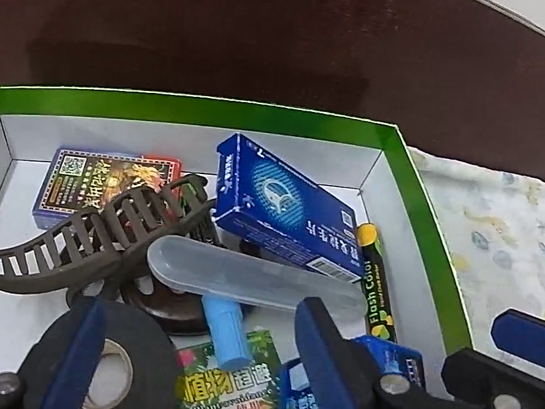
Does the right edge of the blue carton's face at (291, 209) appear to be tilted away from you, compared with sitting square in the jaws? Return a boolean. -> true
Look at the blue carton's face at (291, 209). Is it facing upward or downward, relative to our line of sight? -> up
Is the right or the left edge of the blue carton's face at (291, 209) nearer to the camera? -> left
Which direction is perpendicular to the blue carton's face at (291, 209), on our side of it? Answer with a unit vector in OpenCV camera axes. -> (0.70, -0.46, -0.55)
